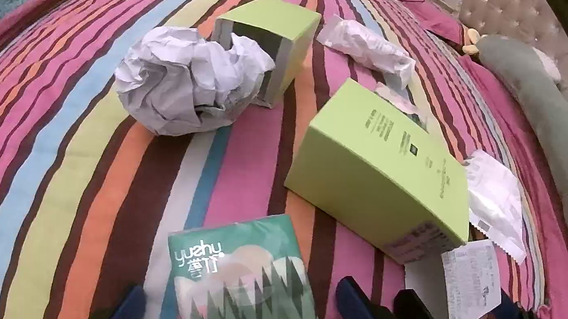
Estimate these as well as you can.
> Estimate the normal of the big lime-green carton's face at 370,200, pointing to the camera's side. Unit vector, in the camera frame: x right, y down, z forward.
[-0.48, 0.61, -0.63]
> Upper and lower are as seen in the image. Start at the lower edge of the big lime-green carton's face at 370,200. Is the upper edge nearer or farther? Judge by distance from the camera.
nearer
